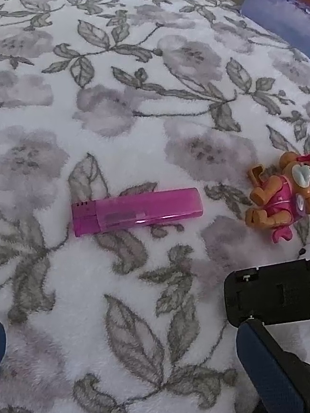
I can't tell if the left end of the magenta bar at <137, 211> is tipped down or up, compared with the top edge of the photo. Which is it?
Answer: Down
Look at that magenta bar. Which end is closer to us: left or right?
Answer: Left
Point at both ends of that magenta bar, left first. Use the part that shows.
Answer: <72, 221> and <201, 202>
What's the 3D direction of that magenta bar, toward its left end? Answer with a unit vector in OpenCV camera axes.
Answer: [-0.95, 0.14, -0.29]
